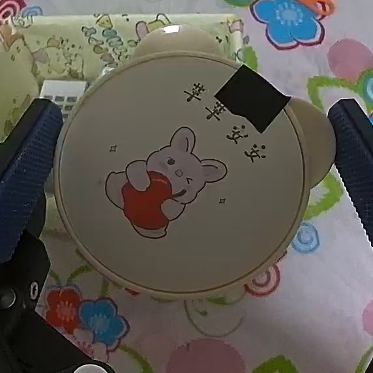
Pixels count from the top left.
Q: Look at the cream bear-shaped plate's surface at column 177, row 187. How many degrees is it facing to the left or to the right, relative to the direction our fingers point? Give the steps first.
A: Normal (right, down, forward): [-0.07, 0.04, -1.00]
Fingers: [0.02, -0.66, 0.75]
Result: 4 degrees left
